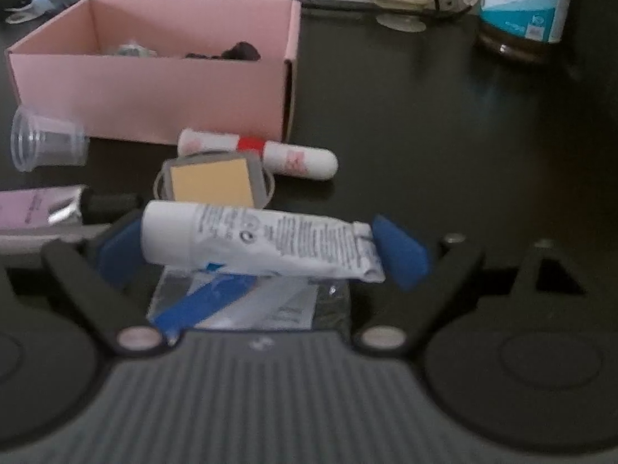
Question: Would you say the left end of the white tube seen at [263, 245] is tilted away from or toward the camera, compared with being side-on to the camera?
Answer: toward

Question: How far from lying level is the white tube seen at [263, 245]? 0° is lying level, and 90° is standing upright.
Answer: 9°

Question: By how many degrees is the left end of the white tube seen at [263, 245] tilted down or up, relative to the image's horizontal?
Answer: 7° up

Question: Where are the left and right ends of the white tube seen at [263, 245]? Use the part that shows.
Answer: [141, 227] and [385, 256]

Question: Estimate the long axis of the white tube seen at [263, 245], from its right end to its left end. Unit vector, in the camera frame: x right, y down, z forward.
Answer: (-0.97, -0.11, -0.24)

